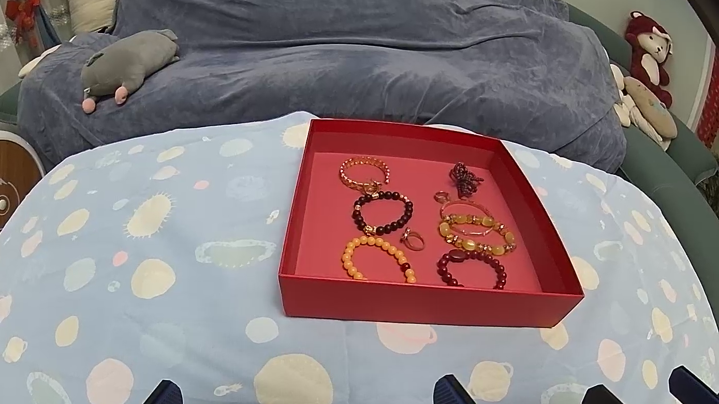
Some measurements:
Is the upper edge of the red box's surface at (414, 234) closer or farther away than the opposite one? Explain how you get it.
Normal (right, down, forward): x=0.07, y=-0.78, z=-0.63
Result: farther away
